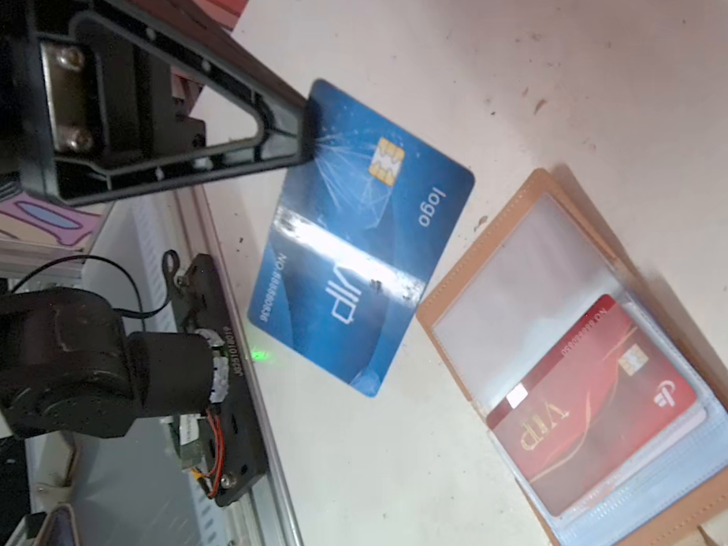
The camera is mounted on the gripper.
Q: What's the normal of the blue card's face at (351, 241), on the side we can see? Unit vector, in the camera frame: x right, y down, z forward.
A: [-0.40, 0.32, -0.86]
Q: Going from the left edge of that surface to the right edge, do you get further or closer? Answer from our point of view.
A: closer
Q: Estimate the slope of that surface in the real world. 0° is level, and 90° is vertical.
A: 35 degrees
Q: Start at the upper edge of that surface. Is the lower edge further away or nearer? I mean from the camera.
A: further away
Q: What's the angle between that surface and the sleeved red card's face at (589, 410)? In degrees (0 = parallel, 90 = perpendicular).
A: 32 degrees
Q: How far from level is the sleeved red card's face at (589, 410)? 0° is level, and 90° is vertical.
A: 3 degrees
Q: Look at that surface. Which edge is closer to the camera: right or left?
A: the right edge
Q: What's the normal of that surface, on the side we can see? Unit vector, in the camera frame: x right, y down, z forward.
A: [-0.74, -0.07, -0.67]
